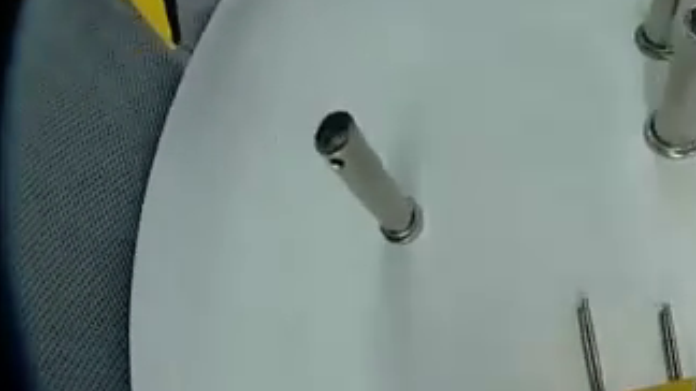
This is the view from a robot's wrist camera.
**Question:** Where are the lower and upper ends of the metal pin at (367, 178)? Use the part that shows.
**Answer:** (415, 237) and (324, 117)

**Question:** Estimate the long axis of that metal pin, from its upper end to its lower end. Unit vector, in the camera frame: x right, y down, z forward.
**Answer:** x=0.43, y=0.42, z=0.80

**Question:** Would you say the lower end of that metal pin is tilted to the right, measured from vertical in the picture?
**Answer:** yes

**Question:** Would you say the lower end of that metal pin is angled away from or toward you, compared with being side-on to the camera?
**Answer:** away from me

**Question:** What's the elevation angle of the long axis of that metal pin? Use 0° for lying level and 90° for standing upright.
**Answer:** 89°

